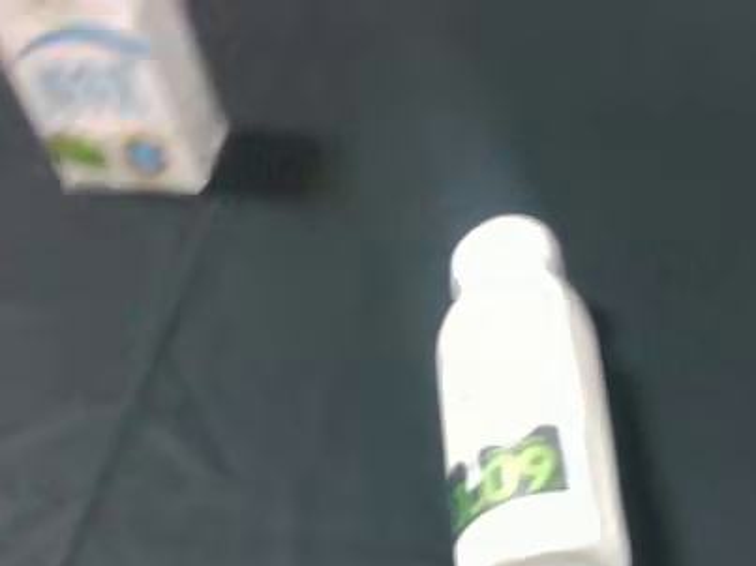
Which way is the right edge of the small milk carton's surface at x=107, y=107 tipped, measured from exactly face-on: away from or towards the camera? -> towards the camera
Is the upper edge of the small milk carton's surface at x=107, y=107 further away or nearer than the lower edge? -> nearer
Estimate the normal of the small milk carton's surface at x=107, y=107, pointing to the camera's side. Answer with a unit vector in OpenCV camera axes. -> (-0.20, 0.69, -0.70)
